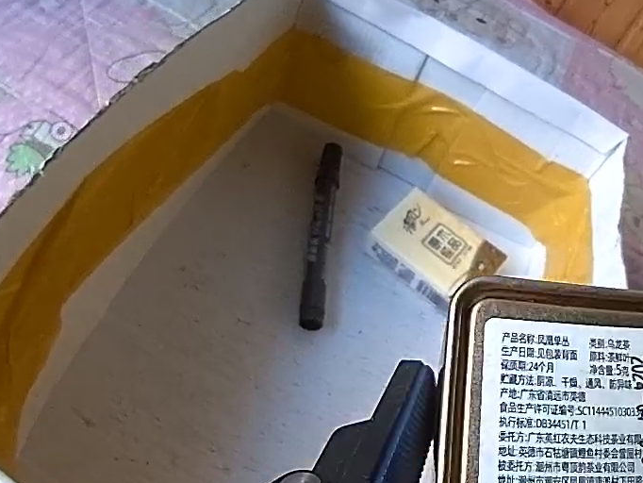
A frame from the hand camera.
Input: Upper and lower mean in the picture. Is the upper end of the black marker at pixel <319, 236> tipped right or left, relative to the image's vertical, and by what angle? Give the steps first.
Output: Ends: upper <333, 142>; lower <310, 330>
Result: right by 7°
